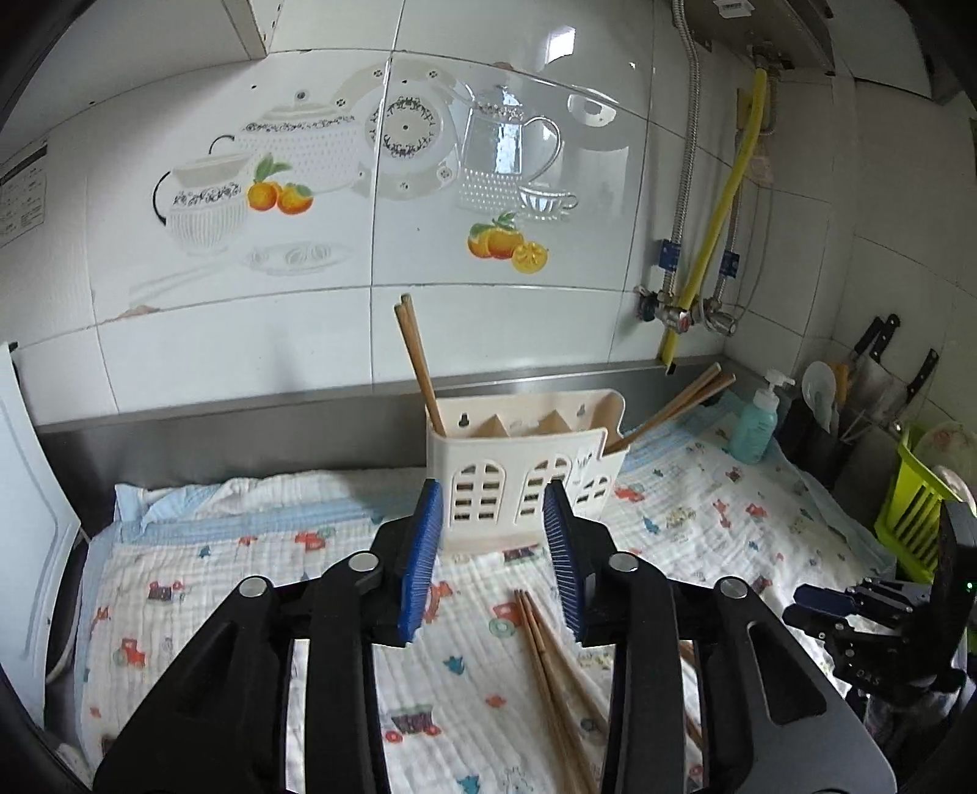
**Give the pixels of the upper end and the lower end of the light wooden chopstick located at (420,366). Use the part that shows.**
(400,295) and (441,437)

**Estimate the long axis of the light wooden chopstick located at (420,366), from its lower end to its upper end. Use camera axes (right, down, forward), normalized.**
[-0.17, -0.82, -0.56]

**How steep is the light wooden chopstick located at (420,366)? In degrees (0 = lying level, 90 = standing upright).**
74 deg

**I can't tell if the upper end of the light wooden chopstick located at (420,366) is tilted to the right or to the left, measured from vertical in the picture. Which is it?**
To the left

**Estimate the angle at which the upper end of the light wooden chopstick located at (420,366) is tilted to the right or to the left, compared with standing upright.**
To the left by 16 deg

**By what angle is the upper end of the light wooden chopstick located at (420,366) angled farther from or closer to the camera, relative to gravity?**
Closer to the camera by 3 deg

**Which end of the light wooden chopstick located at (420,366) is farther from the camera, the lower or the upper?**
The lower end

